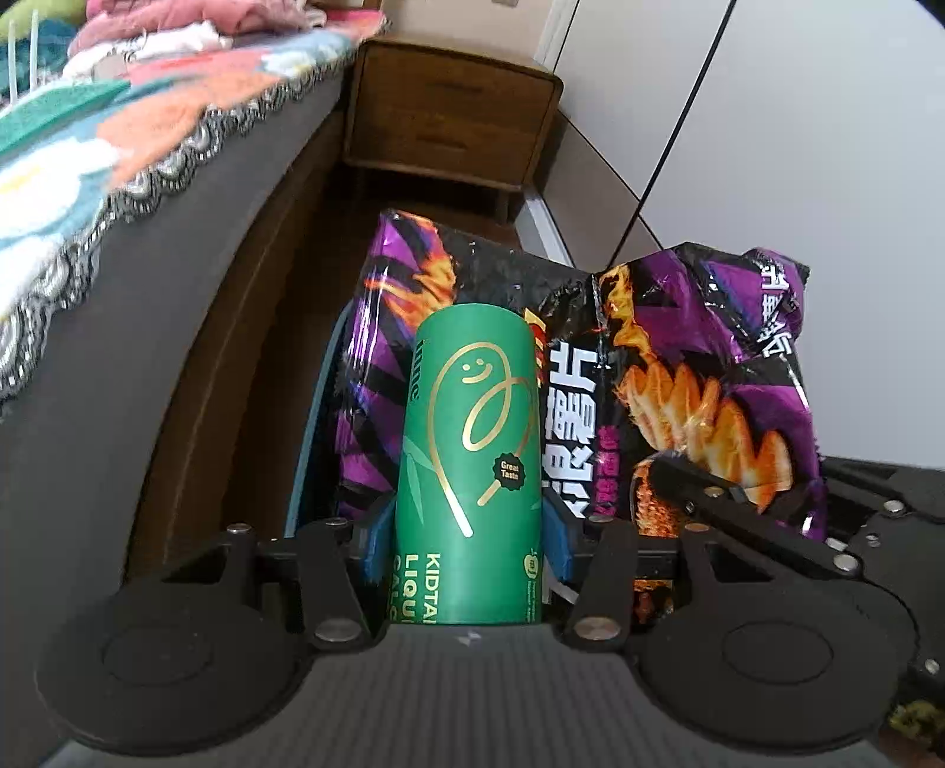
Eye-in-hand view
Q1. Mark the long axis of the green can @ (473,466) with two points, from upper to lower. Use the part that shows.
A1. (479,304) and (467,626)

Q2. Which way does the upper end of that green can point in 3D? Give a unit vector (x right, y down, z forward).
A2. [0.04, -0.87, 0.49]

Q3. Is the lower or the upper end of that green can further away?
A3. Upper.

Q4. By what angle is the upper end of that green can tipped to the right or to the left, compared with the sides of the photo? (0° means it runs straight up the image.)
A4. Right by 2 degrees.

